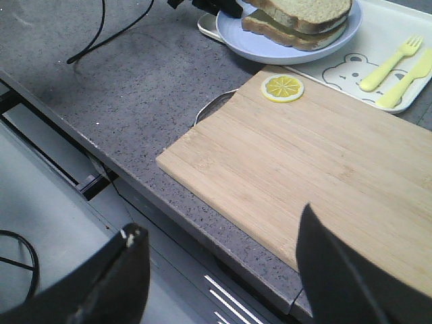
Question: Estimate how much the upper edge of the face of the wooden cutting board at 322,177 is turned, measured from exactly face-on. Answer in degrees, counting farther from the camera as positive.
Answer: 36

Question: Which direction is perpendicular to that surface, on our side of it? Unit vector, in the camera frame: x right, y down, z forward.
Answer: x=-0.07, y=-0.61, z=-0.79

